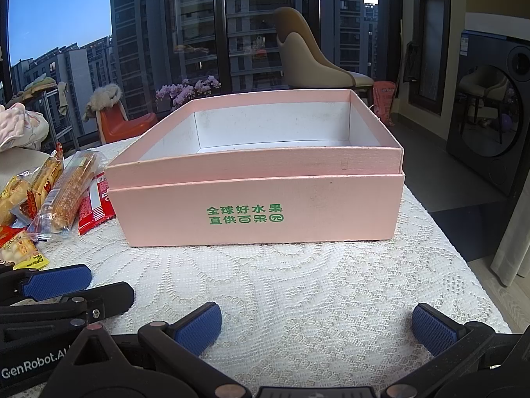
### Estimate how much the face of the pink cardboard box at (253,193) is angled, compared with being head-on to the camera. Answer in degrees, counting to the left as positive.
9

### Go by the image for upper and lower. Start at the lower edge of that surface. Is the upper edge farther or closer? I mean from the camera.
closer

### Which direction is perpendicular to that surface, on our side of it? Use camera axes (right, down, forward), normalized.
(-0.10, 0.40, -0.91)

